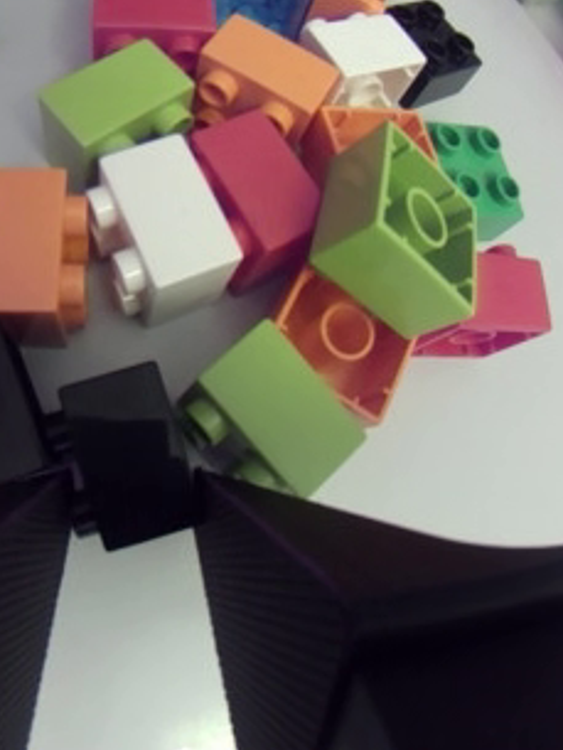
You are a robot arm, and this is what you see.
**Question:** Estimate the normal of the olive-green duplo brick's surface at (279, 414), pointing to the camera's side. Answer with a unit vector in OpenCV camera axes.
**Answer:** [0.30, -0.17, -0.94]

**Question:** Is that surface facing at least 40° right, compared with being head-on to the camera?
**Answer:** No

